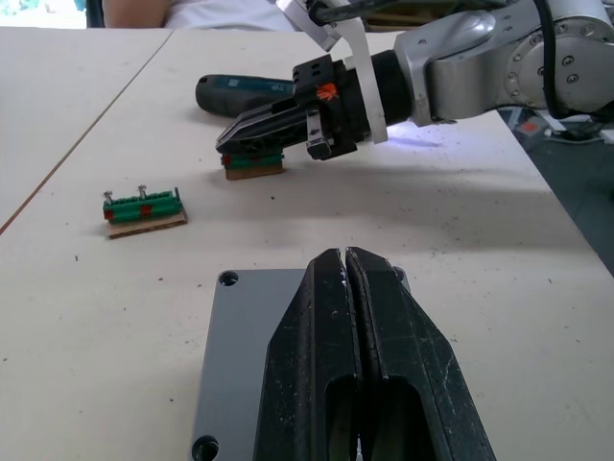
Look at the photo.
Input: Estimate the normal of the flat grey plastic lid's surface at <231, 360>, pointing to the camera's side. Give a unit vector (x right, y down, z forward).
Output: [0.03, -0.70, -0.71]
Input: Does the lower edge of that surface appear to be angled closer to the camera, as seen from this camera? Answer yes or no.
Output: Yes
